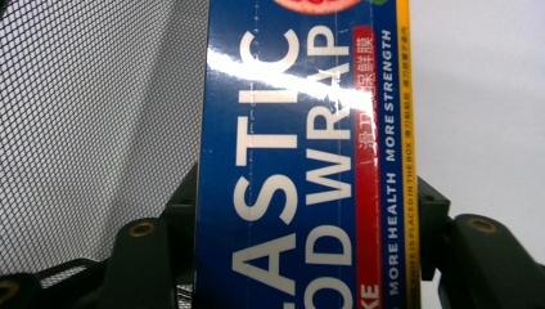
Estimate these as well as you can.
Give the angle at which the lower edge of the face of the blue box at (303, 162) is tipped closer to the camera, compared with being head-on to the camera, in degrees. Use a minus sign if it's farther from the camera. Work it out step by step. Normal (right, down, forward): (-0.09, -0.10, -0.99)
Result: 4
